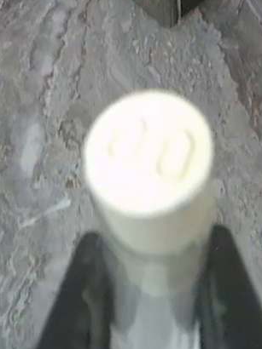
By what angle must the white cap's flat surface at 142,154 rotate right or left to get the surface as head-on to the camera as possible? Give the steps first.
Normal (right, down, forward): x=-0.04, y=-0.37, z=-0.93
Result: Turn it right by 1 degree

